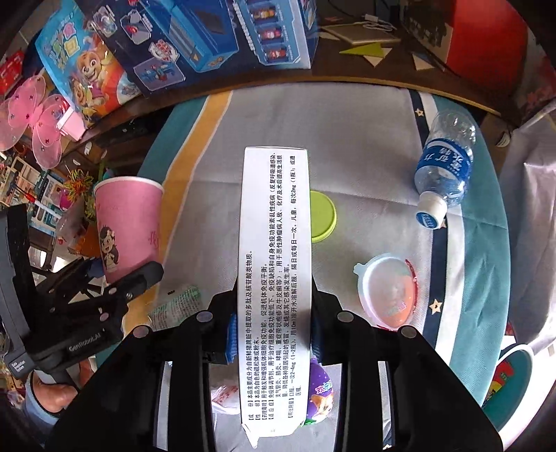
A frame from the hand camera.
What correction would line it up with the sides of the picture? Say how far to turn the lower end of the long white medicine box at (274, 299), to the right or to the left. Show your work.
Ends: lower (271, 446); upper (277, 146)
Result: turn it 1° right

